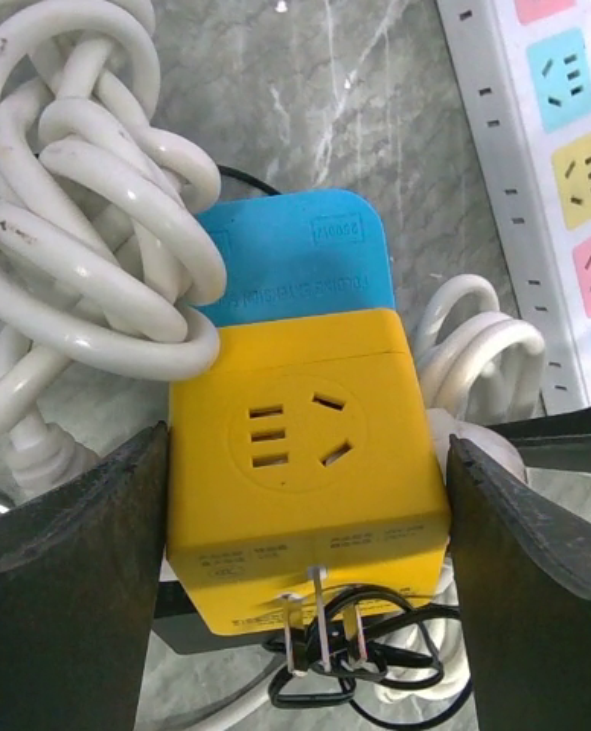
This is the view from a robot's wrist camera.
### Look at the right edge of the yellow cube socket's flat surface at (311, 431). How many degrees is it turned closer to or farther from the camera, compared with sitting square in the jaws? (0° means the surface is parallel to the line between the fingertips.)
1 degree closer

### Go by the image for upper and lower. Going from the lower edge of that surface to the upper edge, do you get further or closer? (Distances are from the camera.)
further

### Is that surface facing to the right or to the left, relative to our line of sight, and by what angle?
4 degrees left

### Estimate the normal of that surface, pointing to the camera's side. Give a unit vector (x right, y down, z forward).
[-0.07, -0.58, -0.81]

